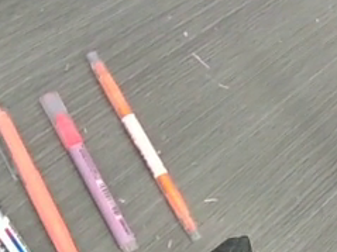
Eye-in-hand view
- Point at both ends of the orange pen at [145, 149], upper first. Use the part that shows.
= [90, 52] and [198, 239]
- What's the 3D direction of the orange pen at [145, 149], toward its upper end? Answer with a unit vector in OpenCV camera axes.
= x=-0.47, y=-0.85, z=0.25
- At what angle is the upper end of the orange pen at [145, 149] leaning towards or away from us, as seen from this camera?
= 14 deg away from us
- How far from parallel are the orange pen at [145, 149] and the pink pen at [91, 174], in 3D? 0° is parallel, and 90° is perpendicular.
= 2 deg
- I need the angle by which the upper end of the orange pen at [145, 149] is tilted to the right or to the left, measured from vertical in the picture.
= 30 deg to the left
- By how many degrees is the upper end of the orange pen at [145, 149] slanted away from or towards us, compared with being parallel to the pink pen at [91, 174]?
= 1 deg towards us
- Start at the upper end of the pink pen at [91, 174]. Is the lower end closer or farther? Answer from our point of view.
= Closer
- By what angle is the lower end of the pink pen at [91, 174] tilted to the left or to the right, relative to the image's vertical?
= 28 deg to the right
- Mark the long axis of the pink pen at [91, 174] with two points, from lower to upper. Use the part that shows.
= [132, 251] and [47, 93]
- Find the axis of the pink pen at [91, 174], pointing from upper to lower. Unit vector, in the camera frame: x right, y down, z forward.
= x=0.44, y=0.86, z=-0.27
